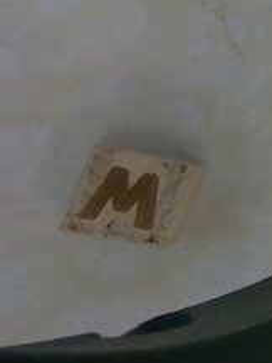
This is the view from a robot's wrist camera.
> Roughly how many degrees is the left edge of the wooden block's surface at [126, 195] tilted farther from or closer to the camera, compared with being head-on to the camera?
farther by 7 deg
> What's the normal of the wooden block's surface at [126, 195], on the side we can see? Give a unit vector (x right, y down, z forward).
(-0.12, -0.03, -0.99)
